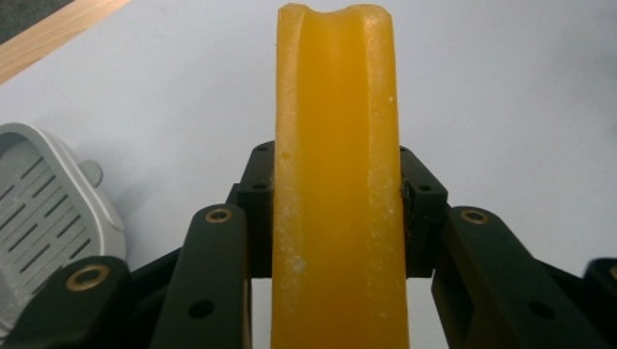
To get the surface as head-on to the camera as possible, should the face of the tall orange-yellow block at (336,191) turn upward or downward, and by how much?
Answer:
turn it downward by 10 deg
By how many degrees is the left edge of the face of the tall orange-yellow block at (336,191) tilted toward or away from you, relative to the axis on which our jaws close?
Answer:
toward me by 1 deg
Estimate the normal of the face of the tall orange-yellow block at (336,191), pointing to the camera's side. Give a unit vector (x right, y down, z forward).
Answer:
x=0.02, y=-0.22, z=-0.97
